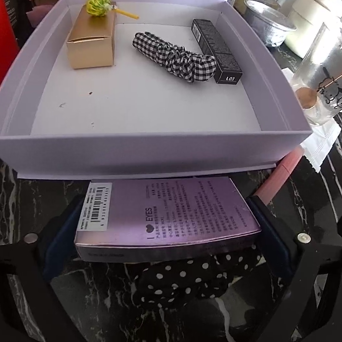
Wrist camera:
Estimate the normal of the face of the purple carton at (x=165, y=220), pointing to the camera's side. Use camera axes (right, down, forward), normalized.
(0.07, -0.82, -0.57)
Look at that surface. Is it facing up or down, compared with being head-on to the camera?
Up.
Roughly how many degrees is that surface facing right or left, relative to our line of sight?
Right by 4 deg.
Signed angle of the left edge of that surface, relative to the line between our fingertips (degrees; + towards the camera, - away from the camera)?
2
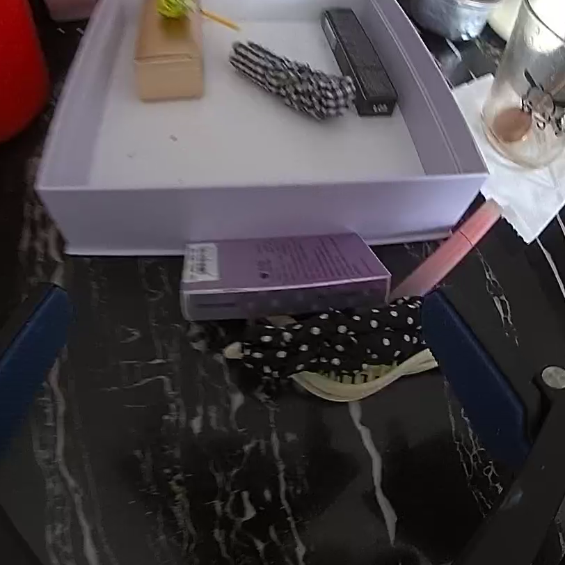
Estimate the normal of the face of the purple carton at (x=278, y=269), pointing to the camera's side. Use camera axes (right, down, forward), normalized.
(0.01, -0.85, -0.53)
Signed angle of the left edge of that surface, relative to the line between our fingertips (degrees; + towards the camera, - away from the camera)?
-2
